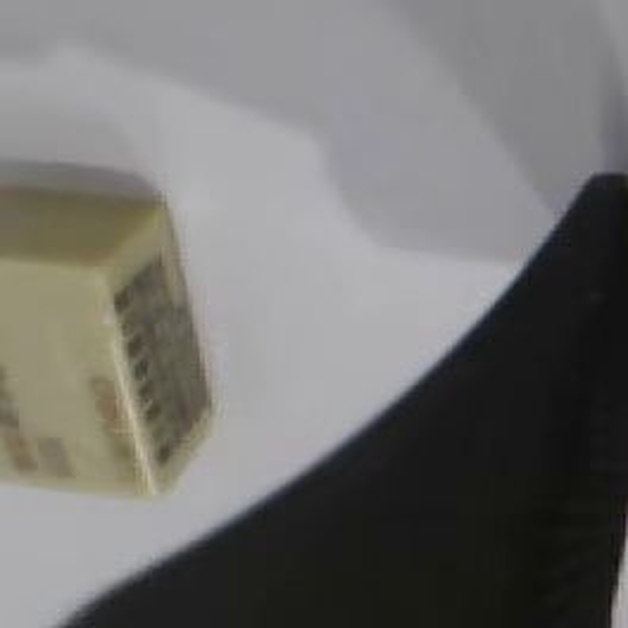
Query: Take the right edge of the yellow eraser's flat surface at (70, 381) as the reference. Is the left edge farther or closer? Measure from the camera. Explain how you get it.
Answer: Normal (right, down, forward): [-0.35, 0.60, -0.72]
Result: farther
